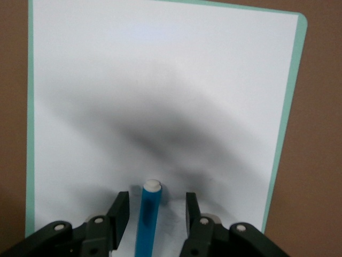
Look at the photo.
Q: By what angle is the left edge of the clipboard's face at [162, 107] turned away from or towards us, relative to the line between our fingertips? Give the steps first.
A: Normal (right, down, forward): [-0.02, 0.14, -0.99]
Line between the fingertips: [1.00, -0.01, 0.00]
Result: 1 deg away from us
